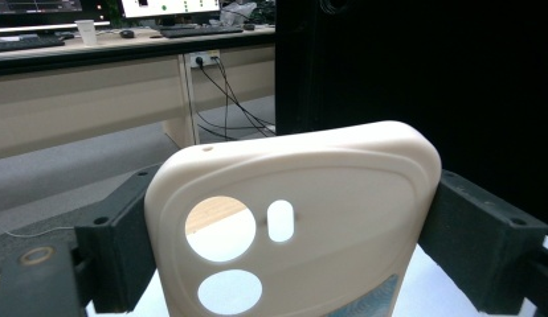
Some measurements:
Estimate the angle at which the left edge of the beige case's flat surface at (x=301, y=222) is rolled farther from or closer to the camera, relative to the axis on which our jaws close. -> 8 degrees closer.
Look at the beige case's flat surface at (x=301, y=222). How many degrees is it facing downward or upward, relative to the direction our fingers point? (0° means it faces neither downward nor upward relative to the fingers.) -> 4 degrees down.
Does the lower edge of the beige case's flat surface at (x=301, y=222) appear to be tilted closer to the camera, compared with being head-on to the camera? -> No.
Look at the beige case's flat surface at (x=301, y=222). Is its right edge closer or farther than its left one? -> Farther.
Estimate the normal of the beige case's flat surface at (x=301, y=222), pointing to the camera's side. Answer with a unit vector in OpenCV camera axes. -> x=0.16, y=0.36, z=-0.92
